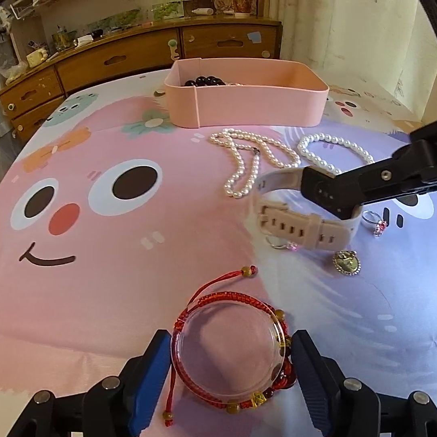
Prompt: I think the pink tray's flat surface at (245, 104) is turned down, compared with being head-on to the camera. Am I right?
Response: yes

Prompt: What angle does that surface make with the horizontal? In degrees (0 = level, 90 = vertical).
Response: 89 degrees

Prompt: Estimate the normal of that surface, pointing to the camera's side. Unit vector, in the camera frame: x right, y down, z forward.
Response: x=0.03, y=0.79, z=-0.62

